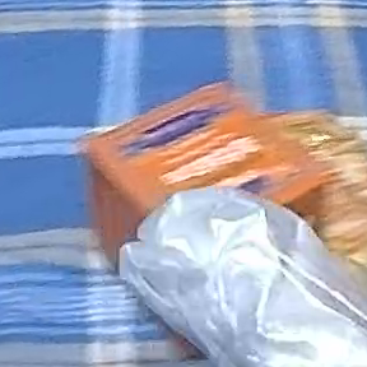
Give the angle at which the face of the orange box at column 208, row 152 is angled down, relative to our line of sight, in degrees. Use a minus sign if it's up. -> -47
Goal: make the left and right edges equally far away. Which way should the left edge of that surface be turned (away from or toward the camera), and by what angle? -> Turn it 3° away from the camera.
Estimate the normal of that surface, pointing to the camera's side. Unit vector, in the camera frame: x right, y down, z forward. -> [0.01, -0.71, -0.71]
